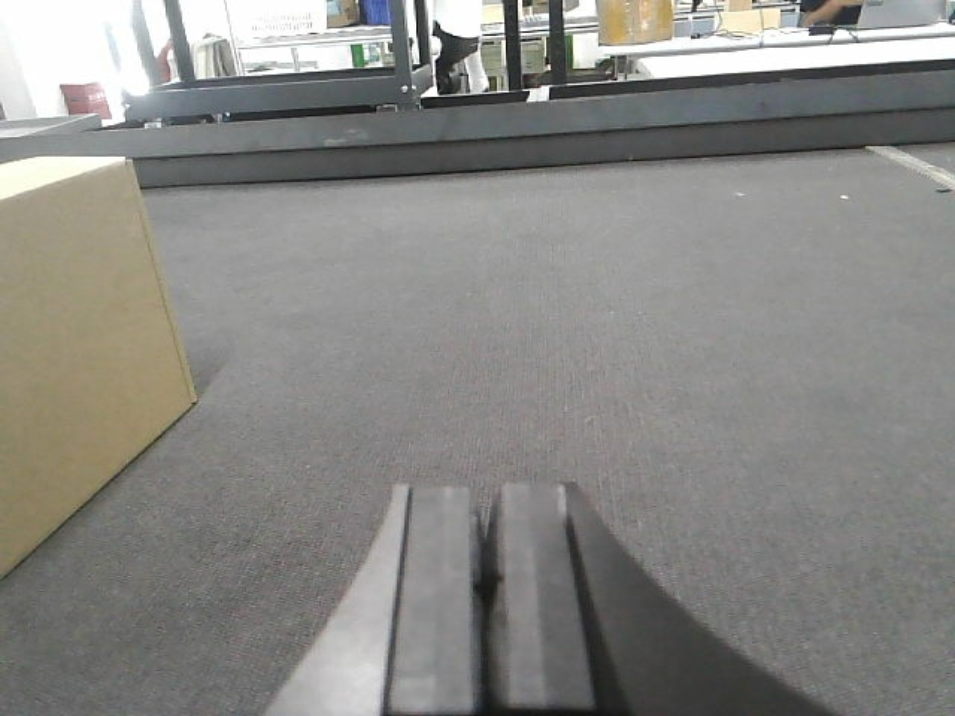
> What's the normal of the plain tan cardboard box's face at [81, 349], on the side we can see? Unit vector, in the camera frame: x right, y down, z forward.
x=0.97, y=-0.01, z=-0.25
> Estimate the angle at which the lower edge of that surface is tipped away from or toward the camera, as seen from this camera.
1° toward.
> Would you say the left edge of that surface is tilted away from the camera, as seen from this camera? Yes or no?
No.
